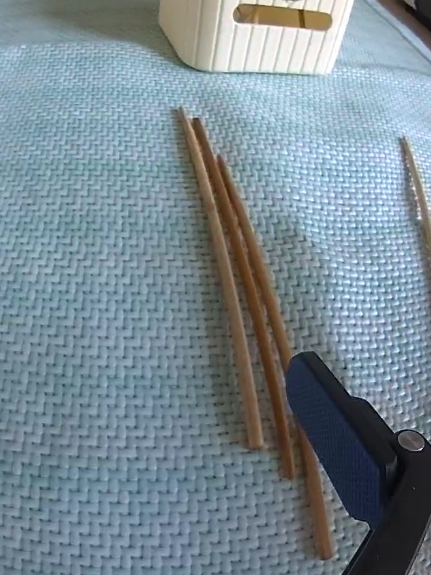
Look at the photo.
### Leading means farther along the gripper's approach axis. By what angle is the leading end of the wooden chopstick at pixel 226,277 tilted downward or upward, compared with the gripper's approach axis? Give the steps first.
Ends: upper 182,107; lower 257,449
Axis, lower to upper (right, down, forward): x=-0.18, y=-0.87, z=0.47
Fingers: x=-0.24, y=-0.37, z=0.90
Result: 38 degrees upward

